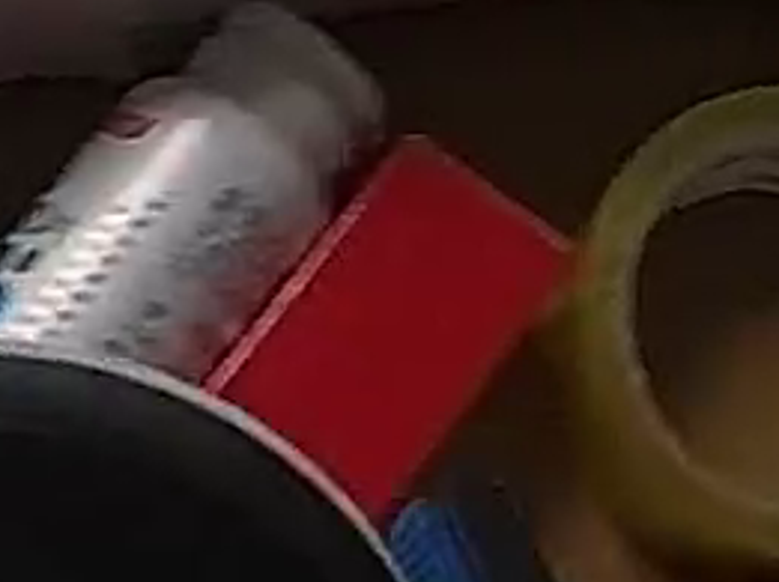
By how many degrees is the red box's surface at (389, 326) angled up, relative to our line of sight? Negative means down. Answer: 13
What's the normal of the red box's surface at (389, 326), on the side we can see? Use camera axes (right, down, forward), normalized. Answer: (0.12, -0.24, -0.96)
